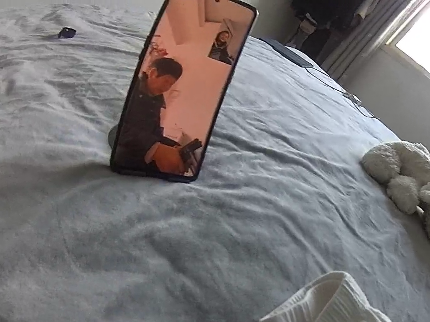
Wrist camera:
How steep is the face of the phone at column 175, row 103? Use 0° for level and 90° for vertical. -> 63°
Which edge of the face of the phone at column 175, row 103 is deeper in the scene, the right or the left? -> The right edge
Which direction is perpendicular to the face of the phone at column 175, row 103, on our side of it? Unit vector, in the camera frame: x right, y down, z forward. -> [0.38, 0.18, -0.91]
